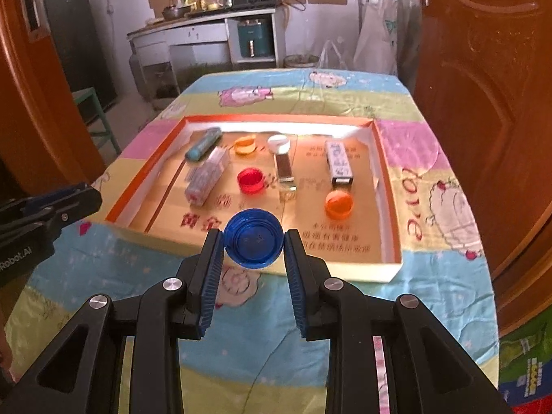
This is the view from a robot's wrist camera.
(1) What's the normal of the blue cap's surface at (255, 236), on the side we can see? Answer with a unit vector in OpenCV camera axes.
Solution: (-0.05, -0.11, -0.99)
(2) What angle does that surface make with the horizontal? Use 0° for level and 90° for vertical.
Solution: 35°
